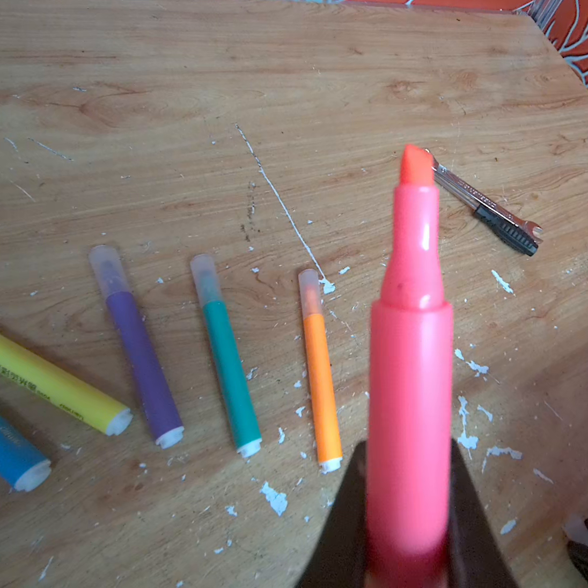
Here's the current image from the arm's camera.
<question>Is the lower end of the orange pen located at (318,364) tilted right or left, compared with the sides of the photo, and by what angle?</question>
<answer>Right by 7°.</answer>
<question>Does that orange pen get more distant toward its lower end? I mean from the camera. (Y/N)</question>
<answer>N</answer>
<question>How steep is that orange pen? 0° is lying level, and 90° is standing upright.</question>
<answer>1°.</answer>
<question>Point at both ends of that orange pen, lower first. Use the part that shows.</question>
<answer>(332,471) and (306,269)</answer>
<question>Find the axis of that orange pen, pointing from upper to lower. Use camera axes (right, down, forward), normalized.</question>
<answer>[0.12, 0.92, -0.37]</answer>
